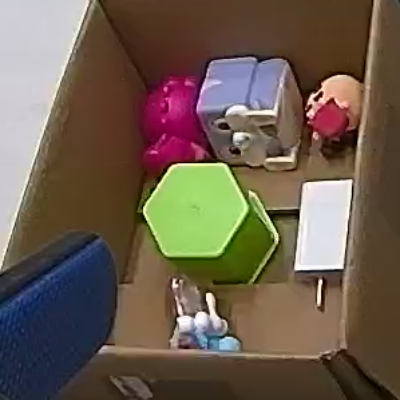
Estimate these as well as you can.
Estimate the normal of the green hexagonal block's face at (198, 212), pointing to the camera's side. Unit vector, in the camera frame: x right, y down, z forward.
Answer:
[-0.28, -0.36, -0.89]
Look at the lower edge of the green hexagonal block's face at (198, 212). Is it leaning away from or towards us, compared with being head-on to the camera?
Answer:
Towards us.
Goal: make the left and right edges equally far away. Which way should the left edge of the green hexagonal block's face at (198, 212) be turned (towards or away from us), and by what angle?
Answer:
Turn it 18° towards us.
